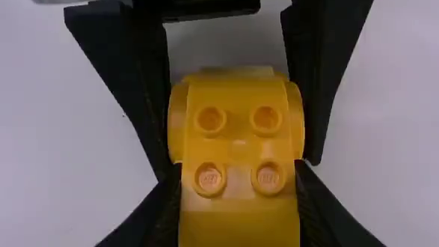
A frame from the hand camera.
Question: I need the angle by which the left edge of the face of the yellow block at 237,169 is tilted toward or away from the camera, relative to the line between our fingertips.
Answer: 3 degrees toward the camera

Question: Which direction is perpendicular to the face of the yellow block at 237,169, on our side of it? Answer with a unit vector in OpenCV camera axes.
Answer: (-0.03, -0.26, -0.96)

